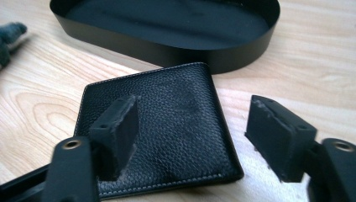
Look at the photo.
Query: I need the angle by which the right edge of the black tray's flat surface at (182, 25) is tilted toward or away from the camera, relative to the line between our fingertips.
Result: toward the camera by 6°
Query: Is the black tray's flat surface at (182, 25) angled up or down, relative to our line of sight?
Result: up
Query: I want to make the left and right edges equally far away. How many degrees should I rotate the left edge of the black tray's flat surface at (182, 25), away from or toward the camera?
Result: turn it toward the camera by 8°
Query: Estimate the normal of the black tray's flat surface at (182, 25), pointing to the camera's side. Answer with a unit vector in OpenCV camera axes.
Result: [-0.09, -0.59, -0.80]
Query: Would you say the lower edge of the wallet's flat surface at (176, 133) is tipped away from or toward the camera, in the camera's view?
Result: toward the camera
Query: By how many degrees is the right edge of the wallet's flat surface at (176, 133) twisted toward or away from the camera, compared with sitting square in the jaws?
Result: toward the camera by 9°
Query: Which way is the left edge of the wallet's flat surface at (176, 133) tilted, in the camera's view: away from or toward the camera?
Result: away from the camera
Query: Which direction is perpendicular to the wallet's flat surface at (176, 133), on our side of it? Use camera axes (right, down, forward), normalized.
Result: [-0.14, -0.54, -0.83]
